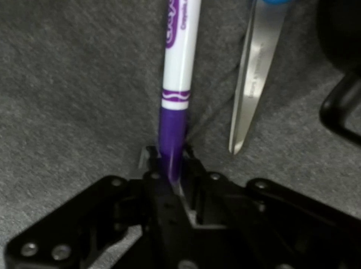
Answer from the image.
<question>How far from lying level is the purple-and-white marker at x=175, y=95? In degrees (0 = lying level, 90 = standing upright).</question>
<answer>2 deg</answer>
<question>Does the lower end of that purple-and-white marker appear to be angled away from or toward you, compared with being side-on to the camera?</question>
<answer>Away</answer>
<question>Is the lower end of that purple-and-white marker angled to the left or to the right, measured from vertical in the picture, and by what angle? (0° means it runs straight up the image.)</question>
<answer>5 deg left</answer>
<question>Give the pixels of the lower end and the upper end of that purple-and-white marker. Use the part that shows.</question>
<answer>x=168, y=181 and x=184, y=0</answer>
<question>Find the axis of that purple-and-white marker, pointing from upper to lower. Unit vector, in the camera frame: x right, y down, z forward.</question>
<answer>(-0.09, 0.93, 0.37)</answer>
